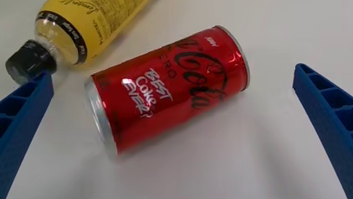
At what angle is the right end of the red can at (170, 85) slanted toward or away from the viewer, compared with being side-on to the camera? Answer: away from the viewer by 15 degrees
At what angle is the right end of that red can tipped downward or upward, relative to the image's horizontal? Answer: upward by 27 degrees
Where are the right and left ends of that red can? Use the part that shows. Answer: (241, 49) and (96, 122)
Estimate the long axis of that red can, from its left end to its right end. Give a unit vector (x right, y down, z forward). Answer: x=0.87, y=-0.43, z=0.25
